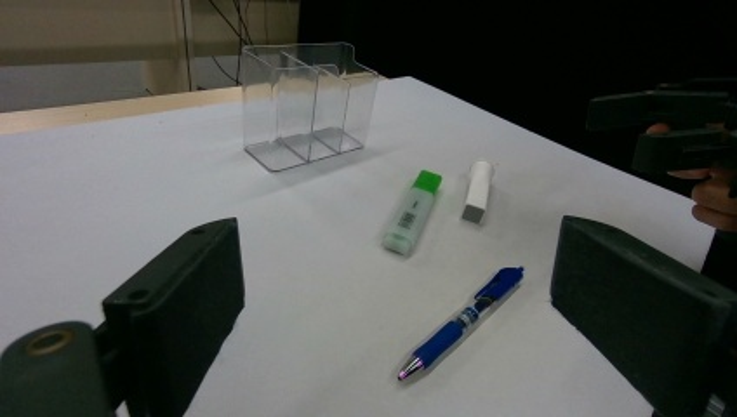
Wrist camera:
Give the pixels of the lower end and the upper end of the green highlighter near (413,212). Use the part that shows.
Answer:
(392,251) and (433,172)
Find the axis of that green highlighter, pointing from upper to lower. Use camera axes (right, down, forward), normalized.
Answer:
[-0.36, 0.52, -0.77]
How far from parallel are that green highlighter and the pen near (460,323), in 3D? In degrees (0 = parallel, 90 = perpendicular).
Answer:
24°
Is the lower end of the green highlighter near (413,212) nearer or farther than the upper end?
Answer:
Nearer
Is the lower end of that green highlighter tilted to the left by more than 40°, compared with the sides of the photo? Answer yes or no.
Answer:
No
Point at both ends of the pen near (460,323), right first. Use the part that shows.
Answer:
(520,266) and (399,380)
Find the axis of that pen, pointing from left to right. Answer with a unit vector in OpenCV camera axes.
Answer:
[0.70, -0.32, 0.64]
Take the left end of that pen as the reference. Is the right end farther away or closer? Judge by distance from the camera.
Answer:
Farther away
